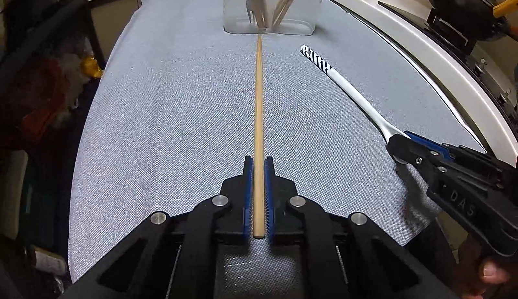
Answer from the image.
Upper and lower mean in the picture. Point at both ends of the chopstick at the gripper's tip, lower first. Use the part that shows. [258, 237] and [259, 34]
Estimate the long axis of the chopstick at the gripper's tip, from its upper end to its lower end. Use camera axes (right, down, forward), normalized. [0.00, 0.82, -0.57]
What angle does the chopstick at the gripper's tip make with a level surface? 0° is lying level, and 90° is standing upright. 3 deg
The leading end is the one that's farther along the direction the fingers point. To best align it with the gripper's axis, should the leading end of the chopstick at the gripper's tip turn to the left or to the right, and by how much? 0 deg
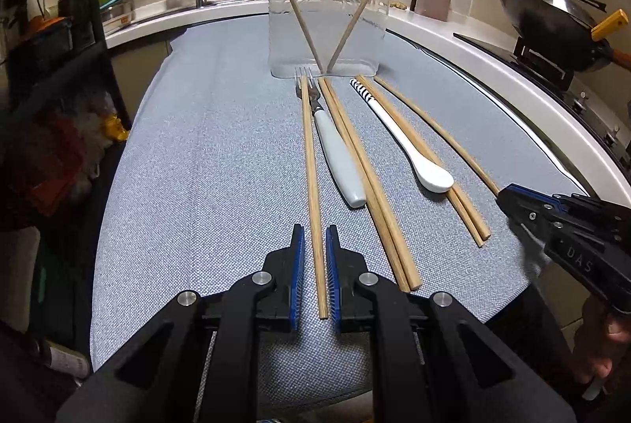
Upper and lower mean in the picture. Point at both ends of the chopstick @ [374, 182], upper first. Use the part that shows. [325, 78] and [417, 289]
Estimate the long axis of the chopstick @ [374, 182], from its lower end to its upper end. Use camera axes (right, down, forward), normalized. [-0.17, -0.81, 0.57]
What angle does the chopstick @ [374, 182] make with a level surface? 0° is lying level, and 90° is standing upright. 1 deg
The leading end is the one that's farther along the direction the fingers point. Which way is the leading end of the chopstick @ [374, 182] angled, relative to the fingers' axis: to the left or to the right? left
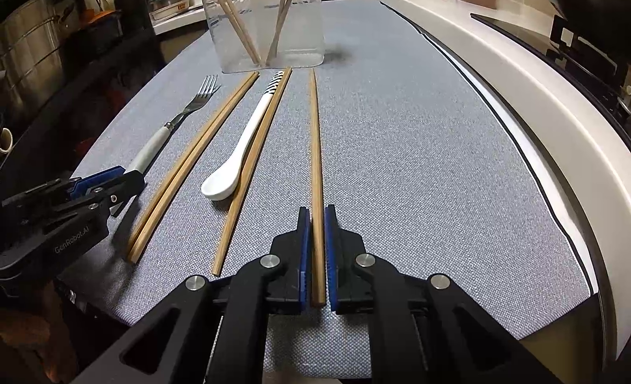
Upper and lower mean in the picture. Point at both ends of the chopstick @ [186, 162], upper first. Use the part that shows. [257, 72] and [128, 260]
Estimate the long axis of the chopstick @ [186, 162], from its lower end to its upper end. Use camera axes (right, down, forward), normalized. [0.20, -0.79, 0.59]
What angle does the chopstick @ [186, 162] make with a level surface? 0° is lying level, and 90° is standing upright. 1 deg
